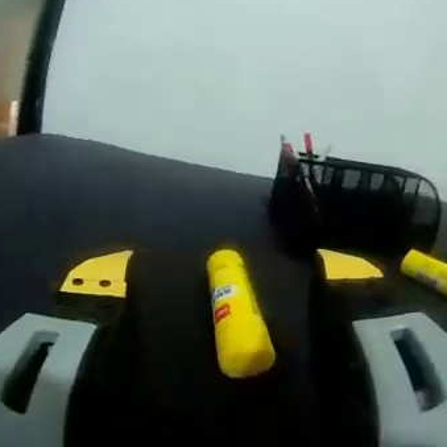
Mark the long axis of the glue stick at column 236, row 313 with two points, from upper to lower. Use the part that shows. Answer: column 222, row 249 and column 251, row 376
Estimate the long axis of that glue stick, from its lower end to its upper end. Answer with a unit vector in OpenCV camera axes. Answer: [-0.11, -0.41, 0.91]
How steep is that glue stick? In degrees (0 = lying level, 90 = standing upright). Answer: 1 degree
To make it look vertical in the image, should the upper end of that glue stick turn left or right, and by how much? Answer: Turn it 13 degrees right
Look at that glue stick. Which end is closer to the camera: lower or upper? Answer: The lower end
